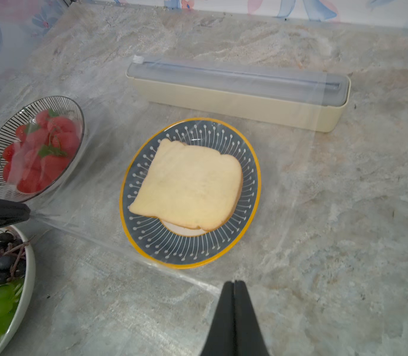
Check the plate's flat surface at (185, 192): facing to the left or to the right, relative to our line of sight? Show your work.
Normal (right, down, forward): [-0.32, -0.40, -0.86]
Result: Left
